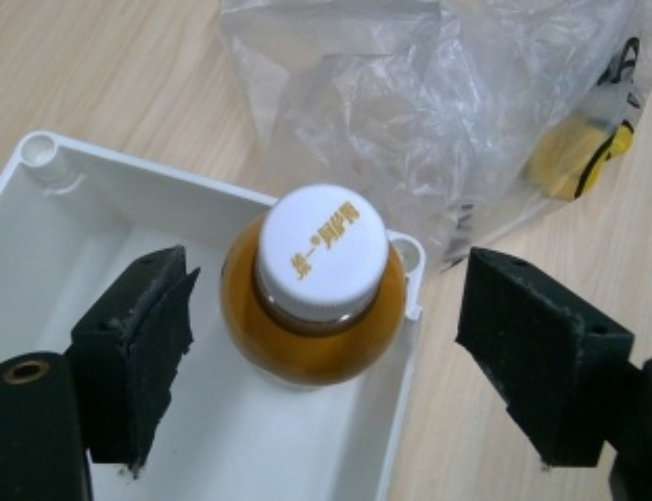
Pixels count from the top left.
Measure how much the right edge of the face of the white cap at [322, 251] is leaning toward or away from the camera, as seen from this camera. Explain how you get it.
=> Normal (right, down, forward): [0.10, -0.30, -0.95]
Result: away by 6°
